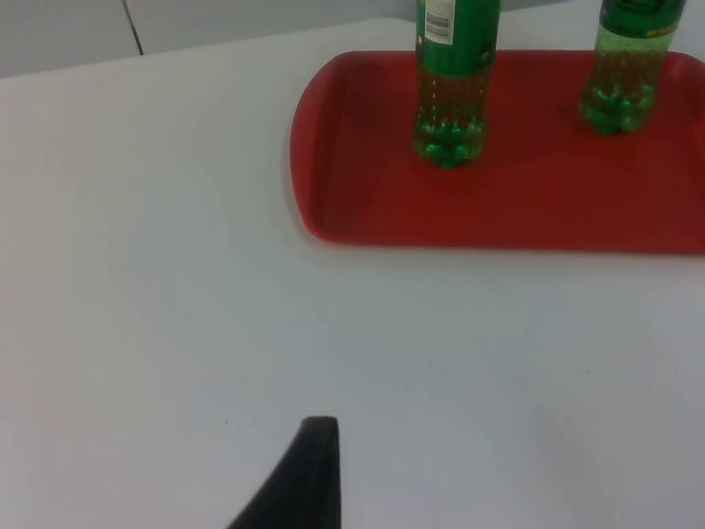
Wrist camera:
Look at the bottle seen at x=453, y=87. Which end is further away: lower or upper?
Lower
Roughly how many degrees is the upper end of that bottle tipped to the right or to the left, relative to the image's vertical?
5 degrees right
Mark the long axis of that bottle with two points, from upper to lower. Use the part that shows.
x=460, y=0 and x=446, y=168
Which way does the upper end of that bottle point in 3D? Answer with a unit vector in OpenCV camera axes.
x=-0.06, y=-0.60, z=-0.80
